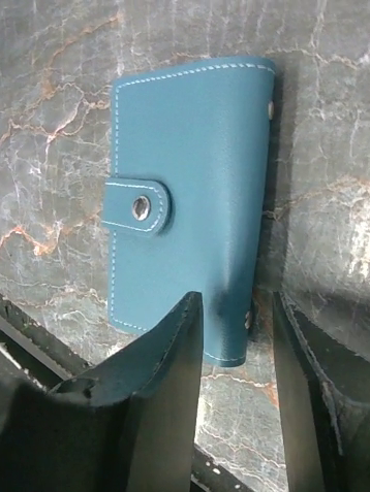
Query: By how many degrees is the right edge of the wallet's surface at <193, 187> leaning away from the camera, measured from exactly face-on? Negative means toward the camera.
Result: -44
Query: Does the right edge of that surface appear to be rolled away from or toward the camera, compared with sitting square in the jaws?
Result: toward
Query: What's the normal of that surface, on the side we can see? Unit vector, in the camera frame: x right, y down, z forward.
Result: (-0.71, 0.06, -0.70)
